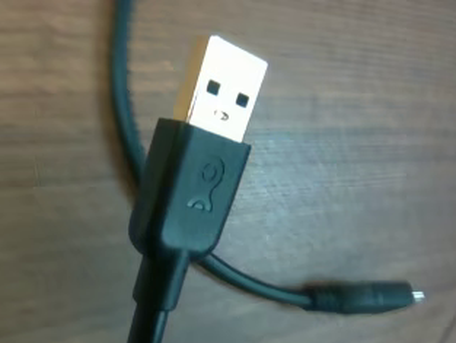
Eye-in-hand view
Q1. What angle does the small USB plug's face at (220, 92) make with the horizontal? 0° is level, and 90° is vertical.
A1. 17°.

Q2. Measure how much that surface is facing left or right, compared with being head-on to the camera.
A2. 25° right.

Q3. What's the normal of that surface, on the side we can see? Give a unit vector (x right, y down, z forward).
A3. [0.43, 0.11, -0.90]

